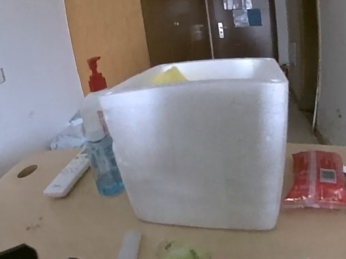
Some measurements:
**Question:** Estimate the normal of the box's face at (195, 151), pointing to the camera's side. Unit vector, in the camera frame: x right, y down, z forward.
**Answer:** (-0.30, 0.40, -0.87)

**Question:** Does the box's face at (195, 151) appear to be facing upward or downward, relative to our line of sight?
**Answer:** Down

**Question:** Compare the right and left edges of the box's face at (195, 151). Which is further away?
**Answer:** Left

